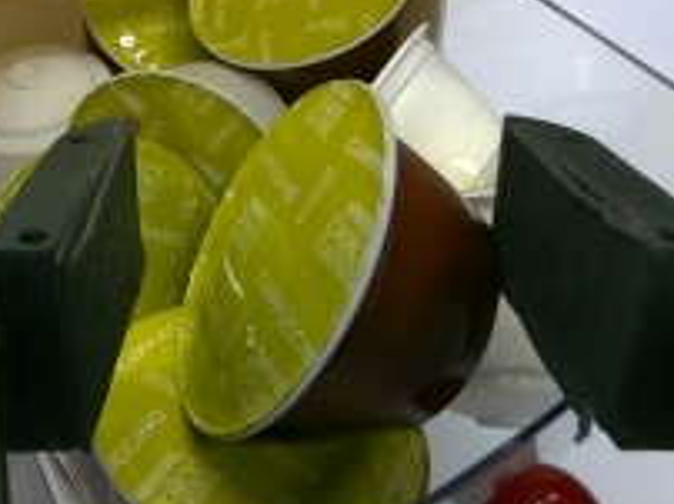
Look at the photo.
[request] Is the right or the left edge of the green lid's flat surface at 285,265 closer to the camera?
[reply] Right.
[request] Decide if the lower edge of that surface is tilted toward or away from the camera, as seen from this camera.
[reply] Toward.
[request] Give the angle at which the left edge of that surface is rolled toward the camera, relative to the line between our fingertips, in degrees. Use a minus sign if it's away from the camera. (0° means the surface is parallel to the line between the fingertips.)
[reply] -46
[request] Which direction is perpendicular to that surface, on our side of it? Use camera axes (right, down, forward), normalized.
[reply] (-0.65, -0.33, -0.68)
